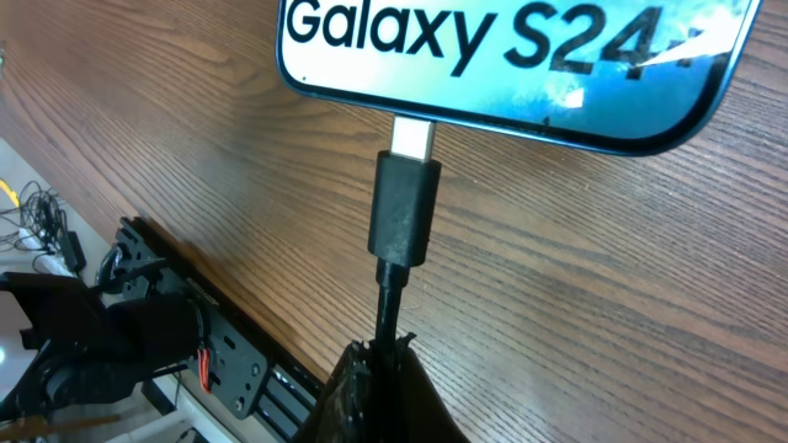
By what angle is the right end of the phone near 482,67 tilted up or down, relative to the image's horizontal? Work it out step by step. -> Ends: right 728,85; left 277,52
Result: Down by 4°.
